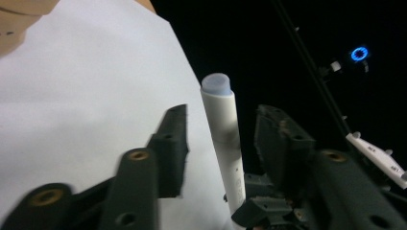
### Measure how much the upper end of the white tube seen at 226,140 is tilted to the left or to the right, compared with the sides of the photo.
Left by 11°

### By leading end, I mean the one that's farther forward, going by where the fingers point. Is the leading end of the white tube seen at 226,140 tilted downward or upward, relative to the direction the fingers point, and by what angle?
Down by 67°

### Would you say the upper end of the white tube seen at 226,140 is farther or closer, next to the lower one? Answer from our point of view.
Closer

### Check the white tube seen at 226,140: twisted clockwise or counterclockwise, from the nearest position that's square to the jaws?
CCW

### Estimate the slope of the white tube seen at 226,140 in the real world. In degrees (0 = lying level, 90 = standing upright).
23°

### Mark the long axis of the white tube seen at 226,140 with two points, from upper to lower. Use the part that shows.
213,73 and 239,213

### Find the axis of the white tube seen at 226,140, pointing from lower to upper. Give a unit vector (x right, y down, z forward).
[-0.20, -0.75, -0.63]

